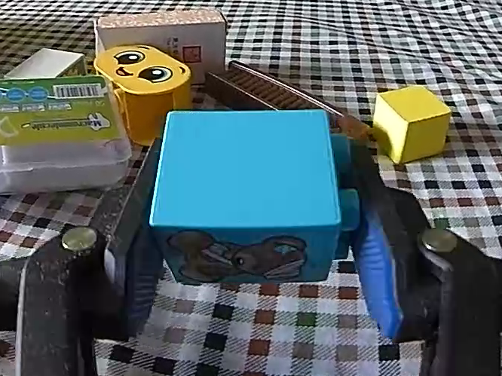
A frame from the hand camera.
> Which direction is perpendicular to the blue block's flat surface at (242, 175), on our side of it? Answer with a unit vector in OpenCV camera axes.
[-0.04, -0.53, -0.85]
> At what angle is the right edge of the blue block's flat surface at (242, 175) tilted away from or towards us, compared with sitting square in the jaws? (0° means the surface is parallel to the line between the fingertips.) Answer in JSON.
{"direction": "towards", "degrees": 2}
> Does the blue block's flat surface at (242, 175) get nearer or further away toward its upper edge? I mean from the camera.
further away
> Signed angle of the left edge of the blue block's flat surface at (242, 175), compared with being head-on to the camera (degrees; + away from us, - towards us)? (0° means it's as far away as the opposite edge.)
4
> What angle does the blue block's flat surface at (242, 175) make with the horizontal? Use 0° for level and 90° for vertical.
15 degrees
